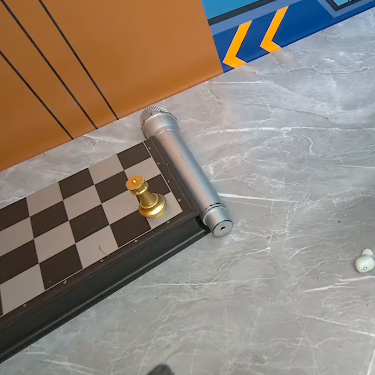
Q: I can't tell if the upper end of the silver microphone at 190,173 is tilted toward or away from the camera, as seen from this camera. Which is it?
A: Away.
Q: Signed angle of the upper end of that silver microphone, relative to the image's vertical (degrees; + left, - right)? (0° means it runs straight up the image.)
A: 32
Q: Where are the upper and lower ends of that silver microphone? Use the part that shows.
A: 149,106 and 227,233
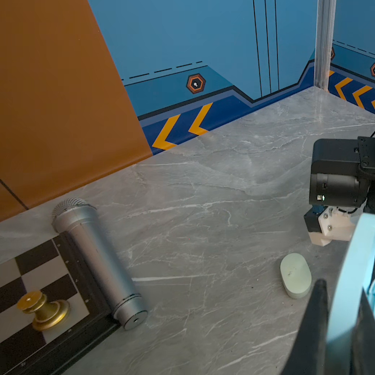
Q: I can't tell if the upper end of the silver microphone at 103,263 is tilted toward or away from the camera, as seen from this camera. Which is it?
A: Away.
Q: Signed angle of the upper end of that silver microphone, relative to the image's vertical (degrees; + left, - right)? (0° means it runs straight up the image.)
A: 30
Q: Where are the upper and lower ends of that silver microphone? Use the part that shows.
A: 66,199 and 139,325
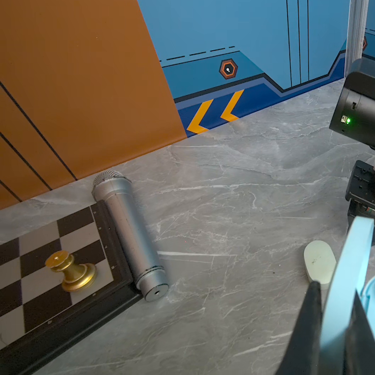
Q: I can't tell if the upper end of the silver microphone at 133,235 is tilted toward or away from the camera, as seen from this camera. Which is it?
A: Away.
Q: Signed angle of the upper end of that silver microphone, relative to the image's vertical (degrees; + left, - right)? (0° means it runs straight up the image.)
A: 23
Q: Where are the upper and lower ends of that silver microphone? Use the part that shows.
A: 106,170 and 159,298
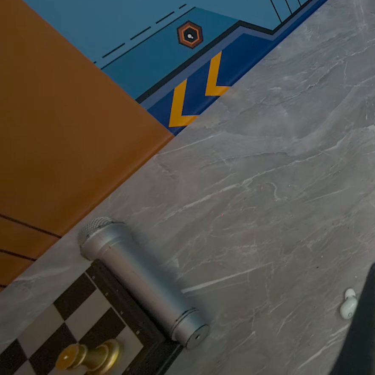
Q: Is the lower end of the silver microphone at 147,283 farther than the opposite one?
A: No.
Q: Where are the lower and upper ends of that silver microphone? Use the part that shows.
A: 202,340 and 89,221
